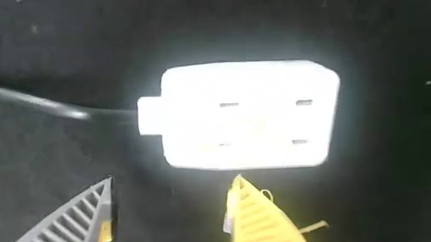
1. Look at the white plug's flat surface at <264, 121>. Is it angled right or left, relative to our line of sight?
right
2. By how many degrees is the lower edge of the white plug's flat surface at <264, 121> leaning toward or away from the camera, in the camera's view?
14° away from the camera
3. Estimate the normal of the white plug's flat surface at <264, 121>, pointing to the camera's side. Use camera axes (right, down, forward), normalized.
[0.20, 0.22, -0.95]
